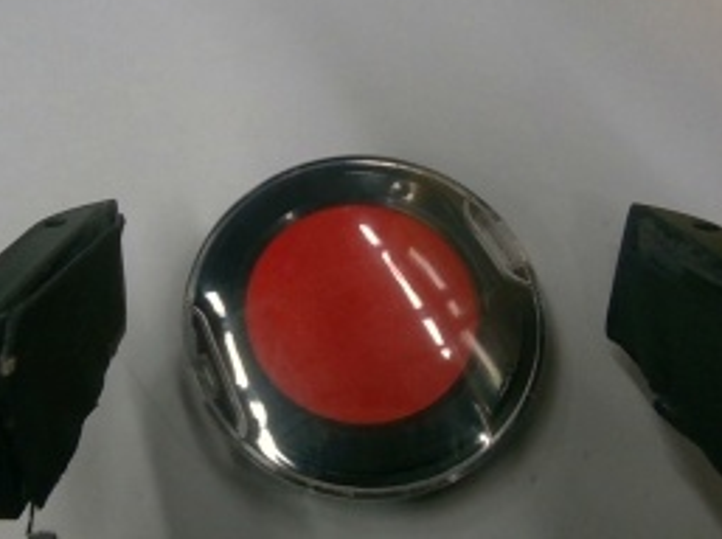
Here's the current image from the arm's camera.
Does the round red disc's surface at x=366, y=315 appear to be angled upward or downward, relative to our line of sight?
up
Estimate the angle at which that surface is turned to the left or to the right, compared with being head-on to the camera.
right by 1 deg
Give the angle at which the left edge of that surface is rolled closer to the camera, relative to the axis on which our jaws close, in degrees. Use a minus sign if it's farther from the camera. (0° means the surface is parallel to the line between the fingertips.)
-4
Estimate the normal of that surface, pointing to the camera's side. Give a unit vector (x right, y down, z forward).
(0.01, -0.41, -0.91)
